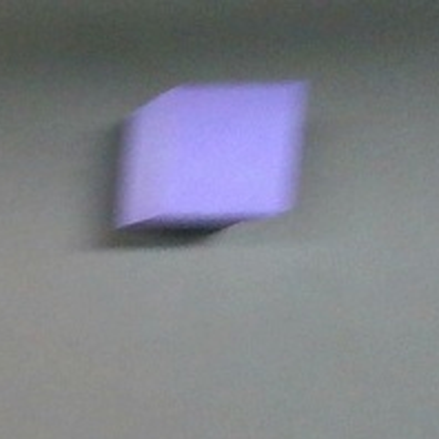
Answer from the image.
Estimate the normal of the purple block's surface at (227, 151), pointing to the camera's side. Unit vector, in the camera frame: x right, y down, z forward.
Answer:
x=0.35, y=-0.09, z=-0.93
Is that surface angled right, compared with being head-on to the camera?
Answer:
Yes
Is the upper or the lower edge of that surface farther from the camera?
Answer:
The upper edge
